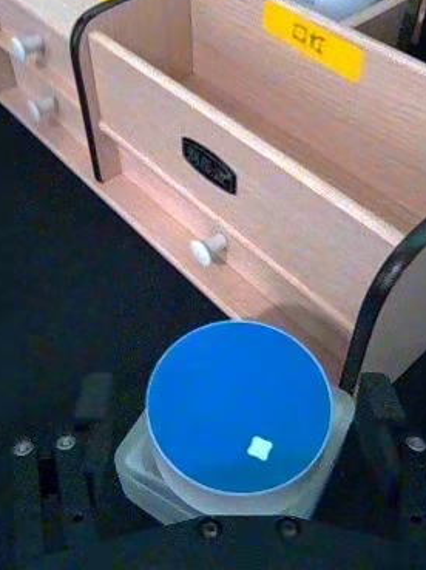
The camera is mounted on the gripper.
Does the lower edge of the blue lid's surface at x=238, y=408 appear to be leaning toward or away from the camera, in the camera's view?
Toward
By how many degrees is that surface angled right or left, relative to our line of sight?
0°
